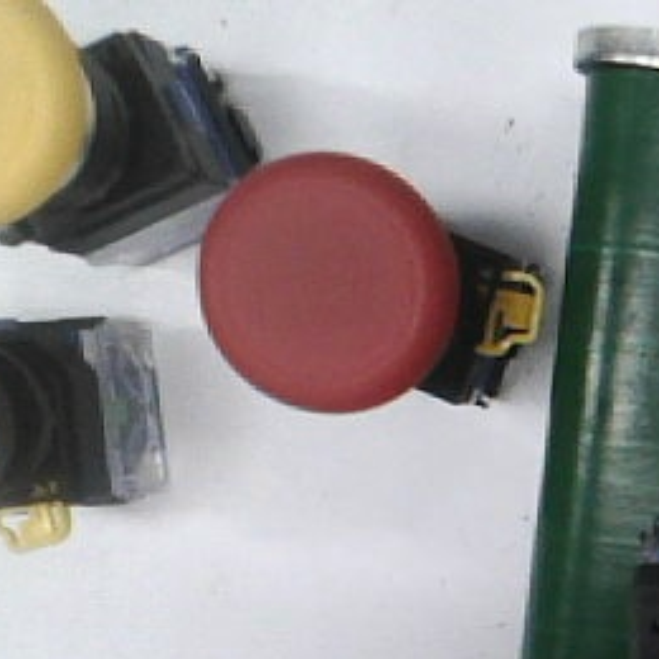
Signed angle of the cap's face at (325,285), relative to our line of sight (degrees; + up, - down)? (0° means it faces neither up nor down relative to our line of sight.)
3
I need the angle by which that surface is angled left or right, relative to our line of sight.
Left by 19 degrees
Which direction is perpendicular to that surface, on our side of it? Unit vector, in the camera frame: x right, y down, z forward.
(-0.32, -0.02, -0.95)
